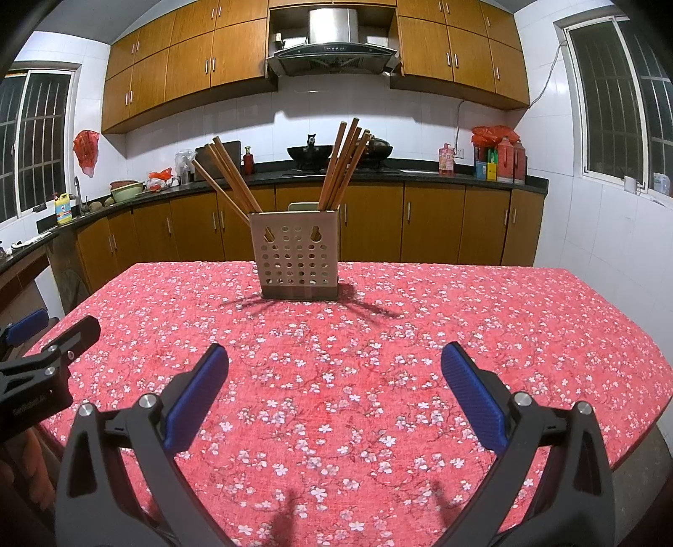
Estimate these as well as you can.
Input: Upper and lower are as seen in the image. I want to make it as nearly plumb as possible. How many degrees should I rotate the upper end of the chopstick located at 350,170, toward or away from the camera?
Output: turn it 20° away from the camera
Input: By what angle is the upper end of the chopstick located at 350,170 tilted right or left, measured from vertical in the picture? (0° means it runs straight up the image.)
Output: 24° right
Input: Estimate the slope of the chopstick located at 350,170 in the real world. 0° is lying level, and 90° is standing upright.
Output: 61°
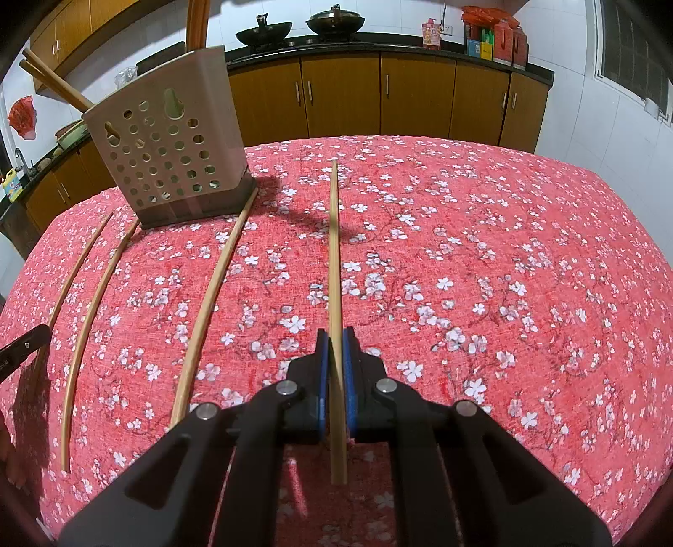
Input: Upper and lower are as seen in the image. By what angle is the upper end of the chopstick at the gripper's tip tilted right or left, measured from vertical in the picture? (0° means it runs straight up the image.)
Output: 1° left
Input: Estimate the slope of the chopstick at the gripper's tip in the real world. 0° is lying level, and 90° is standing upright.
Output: 1°
